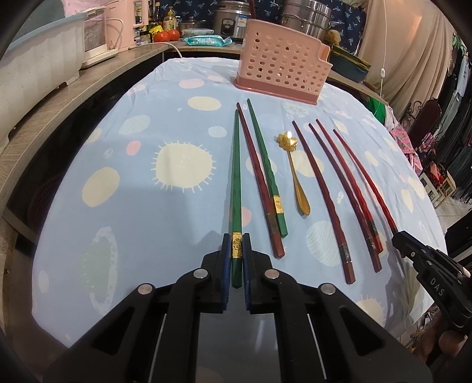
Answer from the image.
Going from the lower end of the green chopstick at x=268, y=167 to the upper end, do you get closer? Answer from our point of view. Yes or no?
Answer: No
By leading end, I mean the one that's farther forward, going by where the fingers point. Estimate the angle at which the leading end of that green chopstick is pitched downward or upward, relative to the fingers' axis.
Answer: Up by 39 degrees
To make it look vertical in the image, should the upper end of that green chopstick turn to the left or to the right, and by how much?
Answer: Turn it right by 15 degrees
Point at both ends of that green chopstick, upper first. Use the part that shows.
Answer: x=247, y=98 and x=284, y=237
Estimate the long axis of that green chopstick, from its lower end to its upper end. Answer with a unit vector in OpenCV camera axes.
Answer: (-0.08, -0.81, 0.58)
